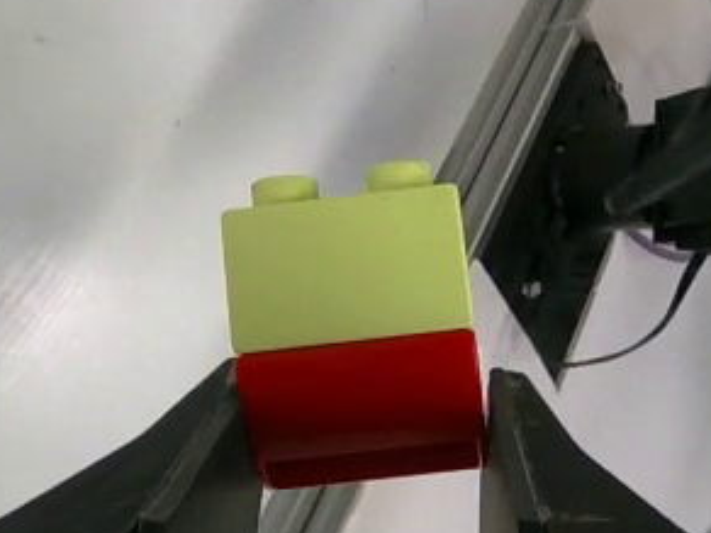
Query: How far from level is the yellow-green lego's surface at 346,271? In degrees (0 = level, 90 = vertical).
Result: 55 degrees
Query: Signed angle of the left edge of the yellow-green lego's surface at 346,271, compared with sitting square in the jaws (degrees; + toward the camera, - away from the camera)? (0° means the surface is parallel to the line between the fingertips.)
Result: -4
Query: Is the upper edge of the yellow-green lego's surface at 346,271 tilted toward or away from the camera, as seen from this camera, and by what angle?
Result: 4 degrees away
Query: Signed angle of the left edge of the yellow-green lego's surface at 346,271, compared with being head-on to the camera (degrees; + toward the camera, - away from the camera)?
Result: -7
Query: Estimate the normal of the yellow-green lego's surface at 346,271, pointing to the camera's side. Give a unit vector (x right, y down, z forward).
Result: [-0.11, -0.08, -0.99]
